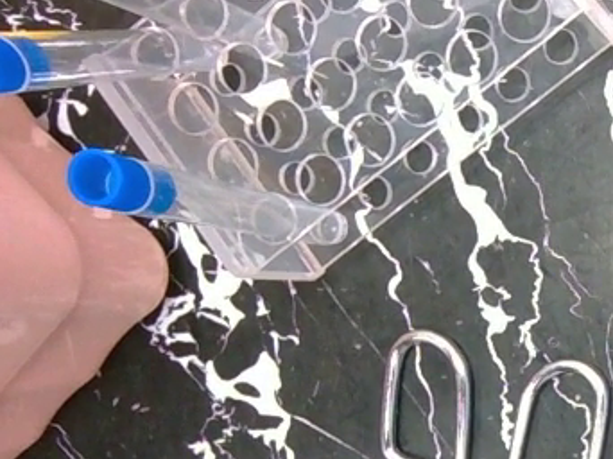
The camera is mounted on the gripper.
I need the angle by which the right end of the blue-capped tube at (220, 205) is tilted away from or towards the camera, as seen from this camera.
53° away from the camera

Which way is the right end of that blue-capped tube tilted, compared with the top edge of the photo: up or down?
Down

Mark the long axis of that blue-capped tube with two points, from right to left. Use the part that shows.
(346, 232) and (67, 172)

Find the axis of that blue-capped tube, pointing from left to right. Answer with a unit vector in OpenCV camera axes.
[0.54, 0.09, 0.84]

